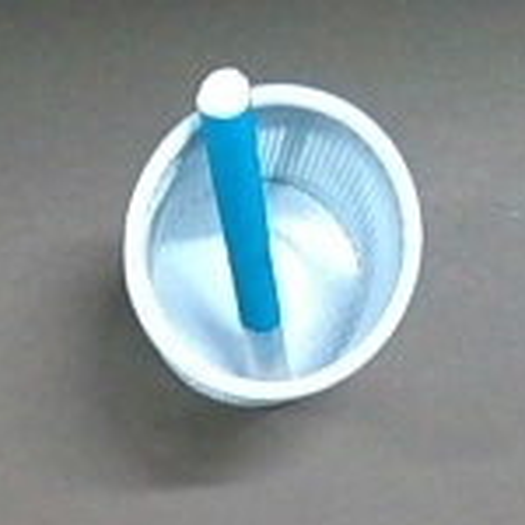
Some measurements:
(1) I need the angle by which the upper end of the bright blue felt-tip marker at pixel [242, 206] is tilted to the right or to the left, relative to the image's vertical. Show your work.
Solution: Ends: upper [219, 70]; lower [263, 333]
Result: Left by 10 degrees
